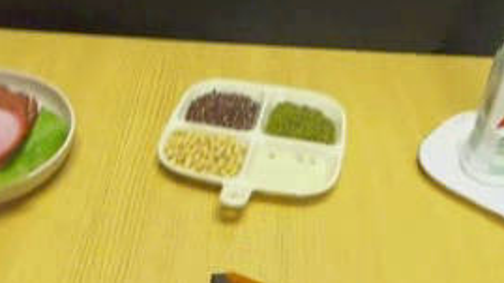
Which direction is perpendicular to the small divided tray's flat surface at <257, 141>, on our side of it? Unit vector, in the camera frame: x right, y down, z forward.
[0.13, -0.80, -0.59]

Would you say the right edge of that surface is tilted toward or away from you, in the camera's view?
away from me

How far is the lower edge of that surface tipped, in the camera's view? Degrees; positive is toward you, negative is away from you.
53

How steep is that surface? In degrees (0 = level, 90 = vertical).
1°

